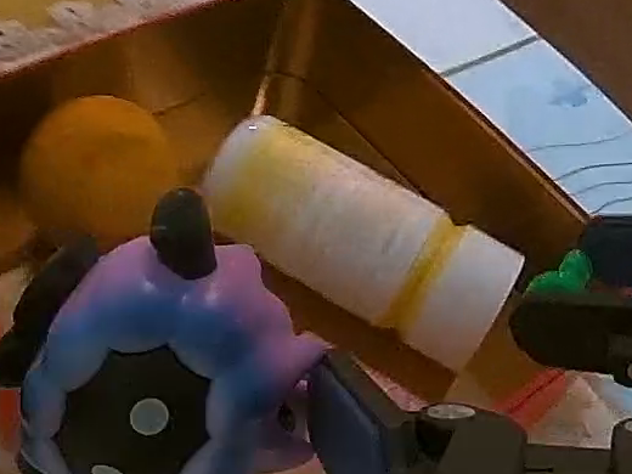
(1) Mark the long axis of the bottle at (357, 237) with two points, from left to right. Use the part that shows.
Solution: (218, 151) and (494, 322)
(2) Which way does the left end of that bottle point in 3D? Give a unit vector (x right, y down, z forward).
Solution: (-0.83, -0.52, 0.20)
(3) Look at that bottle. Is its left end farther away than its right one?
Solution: Yep
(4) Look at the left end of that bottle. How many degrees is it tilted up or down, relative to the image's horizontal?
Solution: Up by 32 degrees
